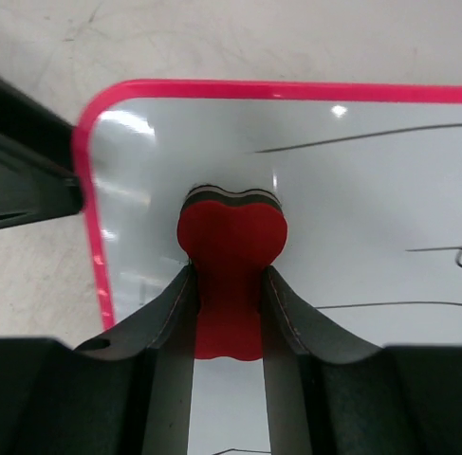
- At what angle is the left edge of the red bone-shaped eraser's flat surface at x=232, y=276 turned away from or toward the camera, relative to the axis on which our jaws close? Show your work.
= Normal (right, down, forward): [0.03, 0.42, -0.91]
Line between the fingertips: [1.00, 0.00, -0.01]
Result: Toward by 2°
